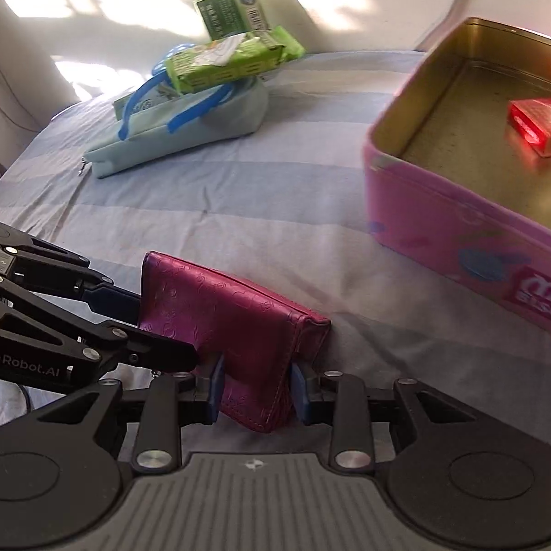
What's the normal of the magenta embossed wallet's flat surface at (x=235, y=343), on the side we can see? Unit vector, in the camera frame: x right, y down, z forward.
x=-0.44, y=0.03, z=-0.90
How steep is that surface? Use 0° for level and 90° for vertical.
33°
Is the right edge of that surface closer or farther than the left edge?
closer
